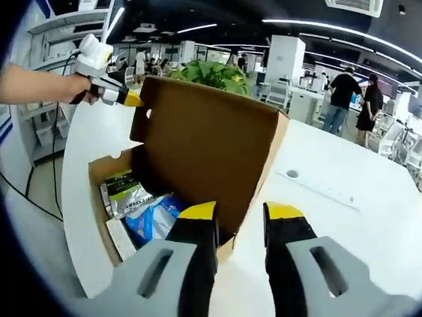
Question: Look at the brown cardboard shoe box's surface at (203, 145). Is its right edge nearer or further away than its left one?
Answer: nearer

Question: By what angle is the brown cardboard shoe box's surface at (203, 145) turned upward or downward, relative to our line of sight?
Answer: downward by 2 degrees

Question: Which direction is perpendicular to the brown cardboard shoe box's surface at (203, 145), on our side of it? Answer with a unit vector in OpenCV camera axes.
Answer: x=-0.65, y=0.09, z=-0.76

